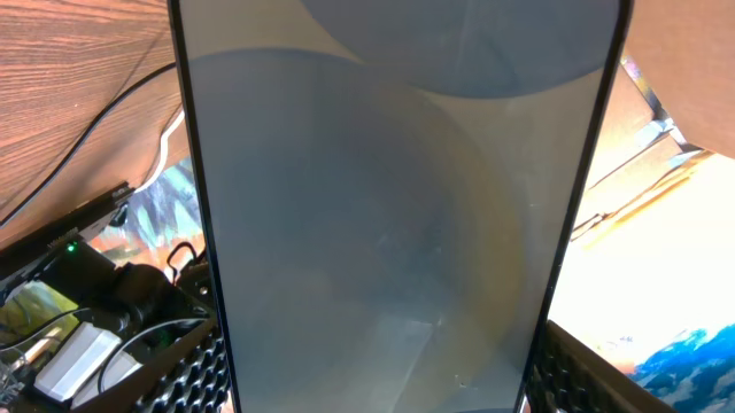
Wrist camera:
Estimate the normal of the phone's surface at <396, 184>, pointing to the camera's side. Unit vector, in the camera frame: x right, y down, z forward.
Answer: (-0.02, 0.34, -0.94)
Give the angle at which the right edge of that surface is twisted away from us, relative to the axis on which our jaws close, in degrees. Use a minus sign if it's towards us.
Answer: -1
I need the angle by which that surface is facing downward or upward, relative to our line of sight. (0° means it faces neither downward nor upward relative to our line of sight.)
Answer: 16 deg downward
